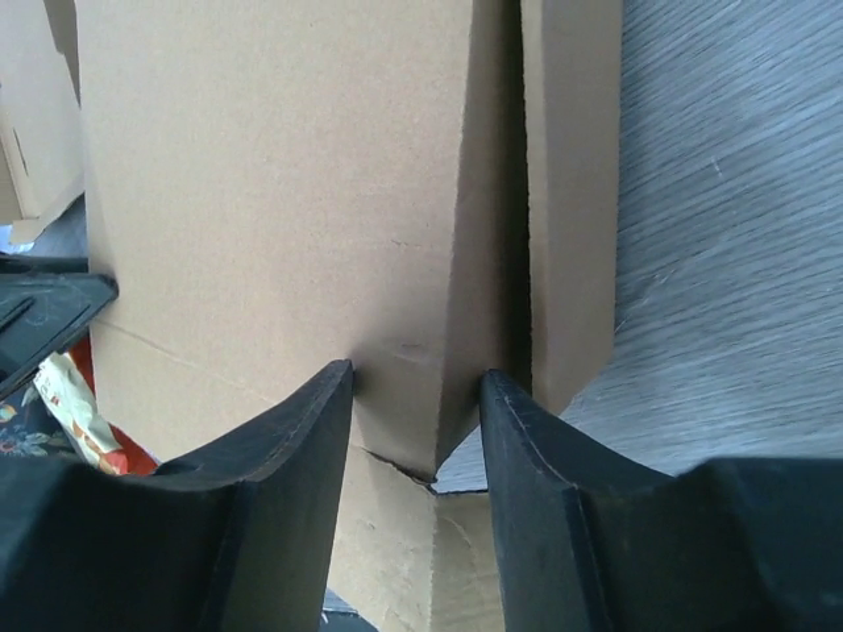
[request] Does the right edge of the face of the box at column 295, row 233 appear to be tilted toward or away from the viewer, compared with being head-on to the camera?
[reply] Toward.
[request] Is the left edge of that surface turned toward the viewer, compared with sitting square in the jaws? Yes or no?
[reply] No.
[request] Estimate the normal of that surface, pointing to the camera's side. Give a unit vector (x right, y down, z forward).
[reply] (-0.64, 0.12, -0.76)
